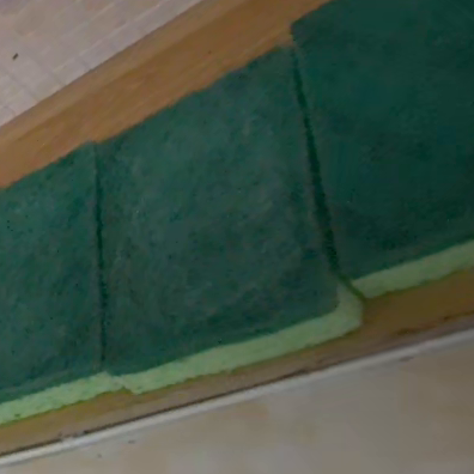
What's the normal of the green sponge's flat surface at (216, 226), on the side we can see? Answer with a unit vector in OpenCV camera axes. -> x=-0.45, y=-0.52, z=-0.73
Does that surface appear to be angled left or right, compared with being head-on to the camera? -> left
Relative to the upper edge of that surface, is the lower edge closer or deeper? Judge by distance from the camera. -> closer
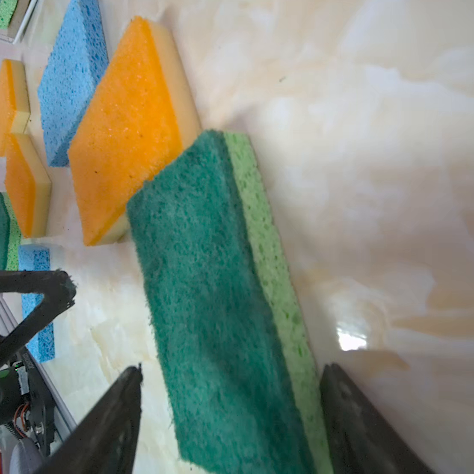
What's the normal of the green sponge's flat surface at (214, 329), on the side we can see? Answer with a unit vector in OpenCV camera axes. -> x=-0.67, y=0.09, z=-0.74
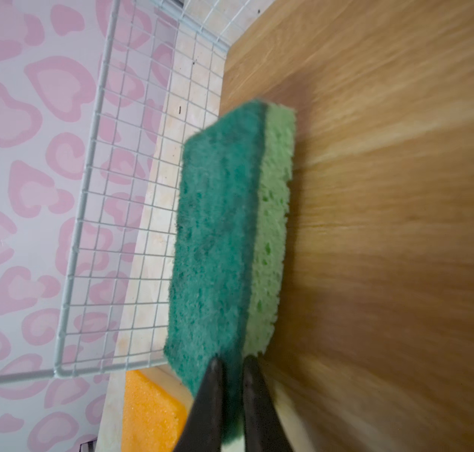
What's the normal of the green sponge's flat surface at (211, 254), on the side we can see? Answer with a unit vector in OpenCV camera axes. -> x=-0.80, y=-0.08, z=-0.59
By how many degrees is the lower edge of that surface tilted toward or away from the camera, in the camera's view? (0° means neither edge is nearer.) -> 3 deg toward the camera
